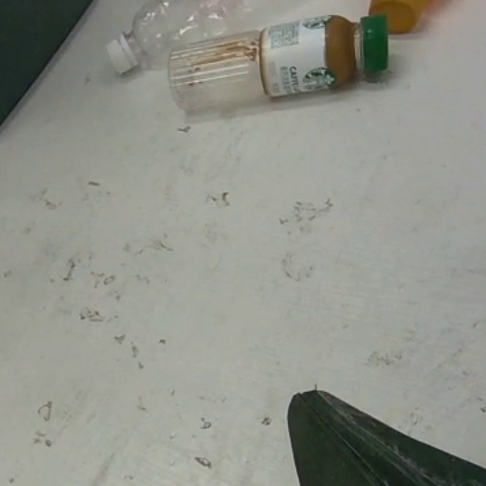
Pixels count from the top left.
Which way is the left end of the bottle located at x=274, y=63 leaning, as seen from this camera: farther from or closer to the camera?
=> Farther.
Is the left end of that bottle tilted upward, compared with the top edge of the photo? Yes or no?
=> No.
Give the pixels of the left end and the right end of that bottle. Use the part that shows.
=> x=170, y=83 and x=388, y=43
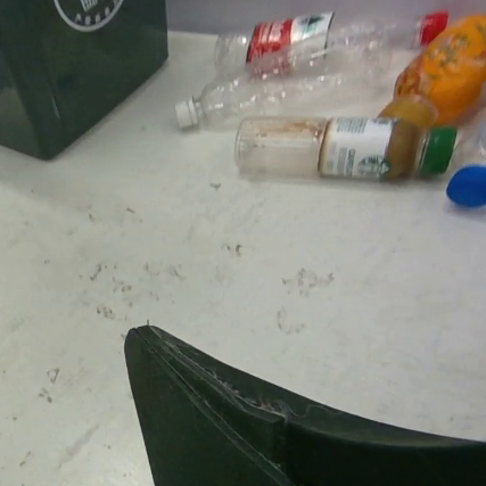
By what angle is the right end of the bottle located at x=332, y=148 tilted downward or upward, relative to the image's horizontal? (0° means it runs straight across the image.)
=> Down by 1 degree.
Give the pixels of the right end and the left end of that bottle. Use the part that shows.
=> x=452, y=151 and x=235, y=146
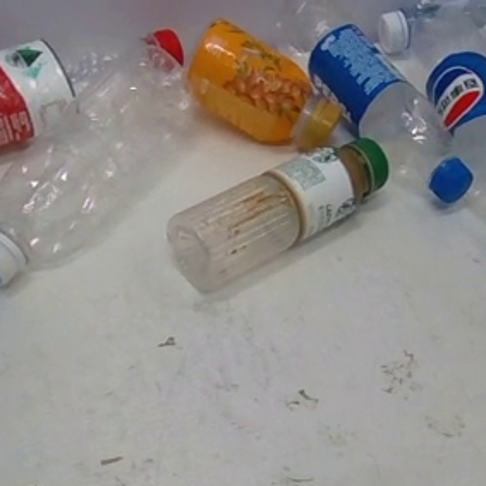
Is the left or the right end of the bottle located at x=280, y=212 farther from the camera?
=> Right.
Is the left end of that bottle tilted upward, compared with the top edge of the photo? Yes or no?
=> No.
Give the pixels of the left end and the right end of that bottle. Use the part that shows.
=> x=176, y=265 and x=386, y=157
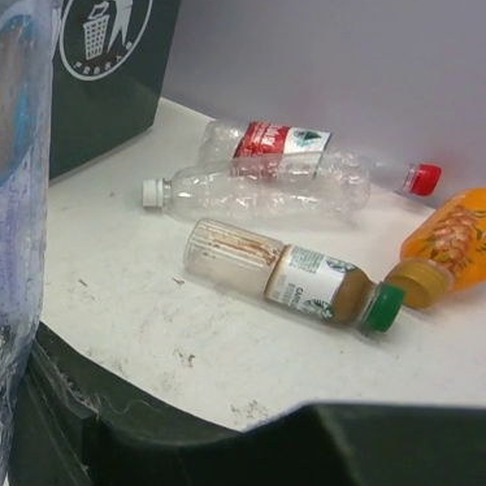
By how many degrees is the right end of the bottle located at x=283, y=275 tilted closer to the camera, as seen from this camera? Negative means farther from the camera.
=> 4
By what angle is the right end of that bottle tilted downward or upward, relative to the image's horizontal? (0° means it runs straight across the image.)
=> Down by 21 degrees.
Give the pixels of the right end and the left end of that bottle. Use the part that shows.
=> x=395, y=318 and x=189, y=238
